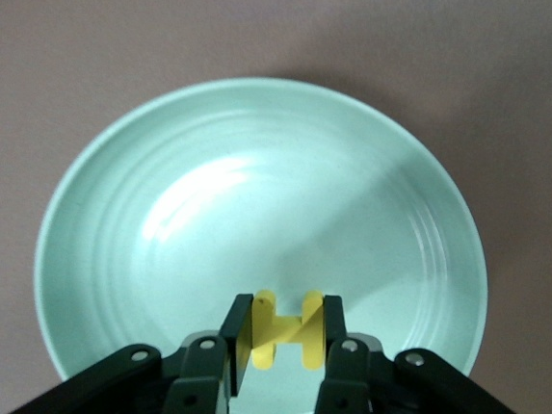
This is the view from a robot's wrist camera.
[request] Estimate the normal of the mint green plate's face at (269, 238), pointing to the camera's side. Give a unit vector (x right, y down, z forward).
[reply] (-0.12, 0.25, -0.96)
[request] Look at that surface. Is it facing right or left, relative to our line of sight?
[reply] Left
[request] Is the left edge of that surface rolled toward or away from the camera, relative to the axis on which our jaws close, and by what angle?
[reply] Away from the camera by 2°
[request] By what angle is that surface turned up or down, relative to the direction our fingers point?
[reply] Down by 7°
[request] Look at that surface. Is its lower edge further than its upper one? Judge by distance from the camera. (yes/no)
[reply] Yes
